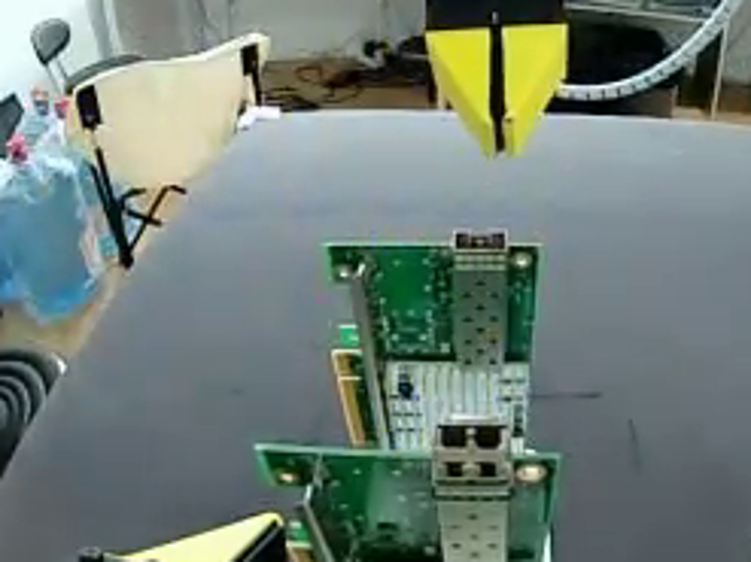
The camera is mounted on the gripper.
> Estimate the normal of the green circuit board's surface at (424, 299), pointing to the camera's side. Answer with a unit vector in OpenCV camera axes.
x=-0.21, y=0.54, z=-0.82
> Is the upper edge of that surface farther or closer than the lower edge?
Closer
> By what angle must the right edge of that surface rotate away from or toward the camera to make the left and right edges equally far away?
Turn it away from the camera by 10 degrees
